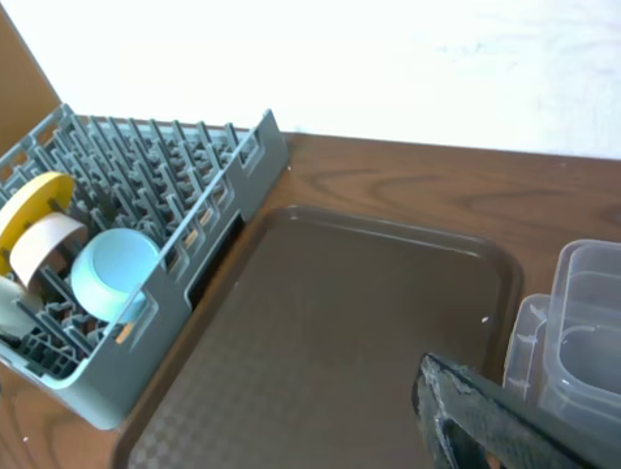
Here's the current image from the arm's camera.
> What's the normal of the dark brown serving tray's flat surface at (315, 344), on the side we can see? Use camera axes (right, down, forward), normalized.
(-0.14, -0.65, -0.75)
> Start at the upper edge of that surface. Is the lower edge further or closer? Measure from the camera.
Closer
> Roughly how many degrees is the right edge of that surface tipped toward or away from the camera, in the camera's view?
Toward the camera by 8 deg
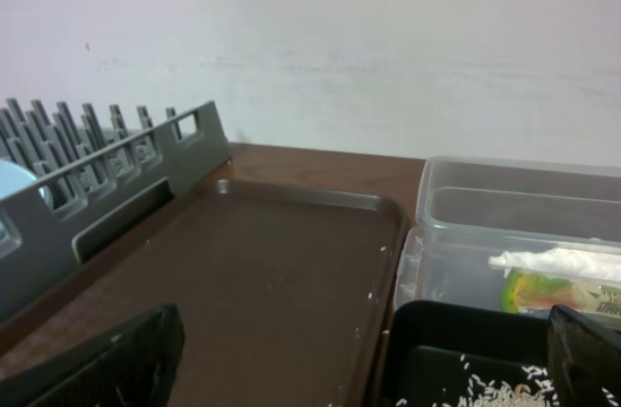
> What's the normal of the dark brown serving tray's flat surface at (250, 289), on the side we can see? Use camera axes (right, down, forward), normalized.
(-0.07, -0.86, -0.51)
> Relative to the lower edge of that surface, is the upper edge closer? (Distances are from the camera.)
No
